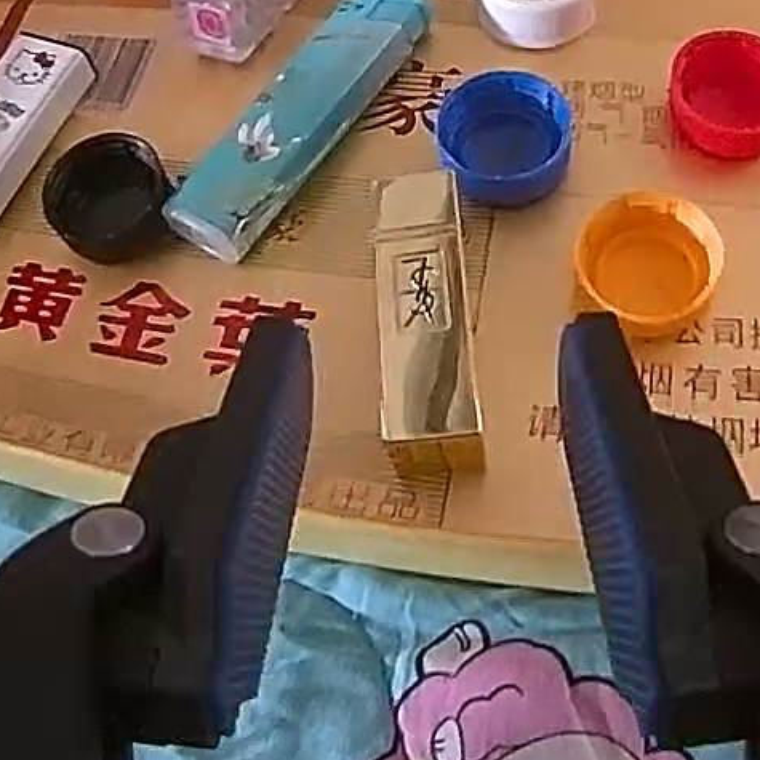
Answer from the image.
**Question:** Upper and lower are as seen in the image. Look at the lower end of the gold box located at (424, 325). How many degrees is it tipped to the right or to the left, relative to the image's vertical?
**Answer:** 4 degrees to the right

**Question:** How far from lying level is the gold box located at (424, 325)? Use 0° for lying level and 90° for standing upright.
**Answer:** 0 degrees

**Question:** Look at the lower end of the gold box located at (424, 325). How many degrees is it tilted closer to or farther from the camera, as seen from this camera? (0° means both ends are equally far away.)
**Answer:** 31 degrees closer to the camera

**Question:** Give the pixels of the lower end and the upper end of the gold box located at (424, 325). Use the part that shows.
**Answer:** (434, 479) and (415, 171)

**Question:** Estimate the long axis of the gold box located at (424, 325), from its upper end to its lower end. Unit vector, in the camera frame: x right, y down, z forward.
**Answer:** [0.03, 0.89, -0.45]

